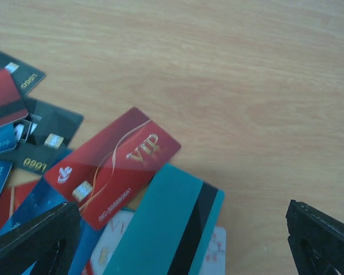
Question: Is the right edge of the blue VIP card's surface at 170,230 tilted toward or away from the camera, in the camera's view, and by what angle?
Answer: 9 deg away

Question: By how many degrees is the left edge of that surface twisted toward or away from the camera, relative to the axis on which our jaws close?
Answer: 12 deg toward

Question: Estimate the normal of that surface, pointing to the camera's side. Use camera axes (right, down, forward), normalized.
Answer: x=0.16, y=-0.46, z=-0.87

